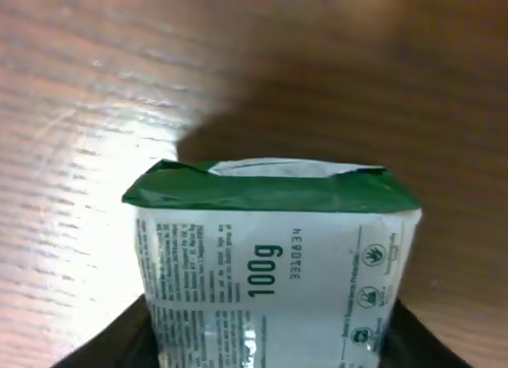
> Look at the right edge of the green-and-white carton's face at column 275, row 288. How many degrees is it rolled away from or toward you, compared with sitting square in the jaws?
0°
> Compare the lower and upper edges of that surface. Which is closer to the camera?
upper
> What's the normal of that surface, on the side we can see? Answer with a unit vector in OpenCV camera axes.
(-0.04, 0.34, -0.94)
